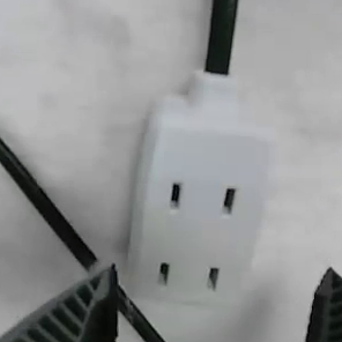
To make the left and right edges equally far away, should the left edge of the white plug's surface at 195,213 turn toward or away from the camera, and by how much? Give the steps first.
Normal (right, down, forward): (0.07, 0.43, -0.90)
Result: Turn it away from the camera by 8 deg
